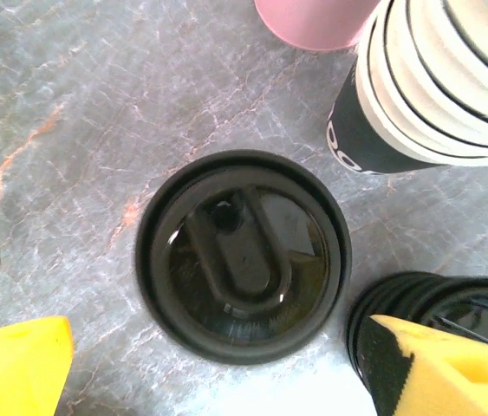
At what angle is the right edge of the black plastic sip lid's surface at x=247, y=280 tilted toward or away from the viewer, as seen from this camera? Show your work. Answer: Normal (right, down, forward): x=0.08, y=0.01, z=-1.00
Result: 5 deg away from the viewer
